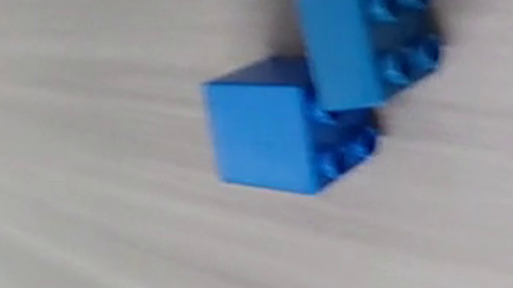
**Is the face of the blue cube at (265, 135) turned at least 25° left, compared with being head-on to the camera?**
Yes

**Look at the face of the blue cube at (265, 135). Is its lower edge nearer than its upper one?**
No

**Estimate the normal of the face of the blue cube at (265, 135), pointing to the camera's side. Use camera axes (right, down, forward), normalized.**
x=-0.65, y=0.32, z=-0.69

